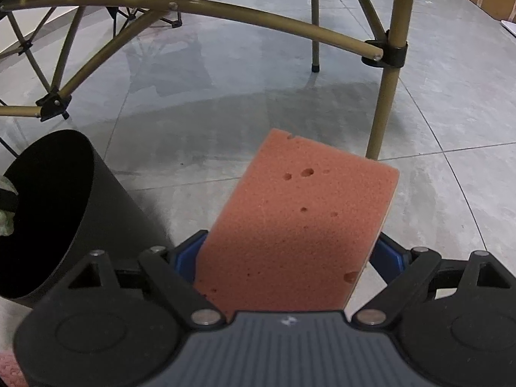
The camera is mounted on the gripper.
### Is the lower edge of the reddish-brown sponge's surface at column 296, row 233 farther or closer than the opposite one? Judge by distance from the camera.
closer

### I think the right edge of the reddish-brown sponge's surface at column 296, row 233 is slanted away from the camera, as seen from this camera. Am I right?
no

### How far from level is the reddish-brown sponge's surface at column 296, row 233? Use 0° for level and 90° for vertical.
12°

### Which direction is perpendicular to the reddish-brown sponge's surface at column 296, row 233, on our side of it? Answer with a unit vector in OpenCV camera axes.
x=-0.30, y=-0.39, z=-0.87

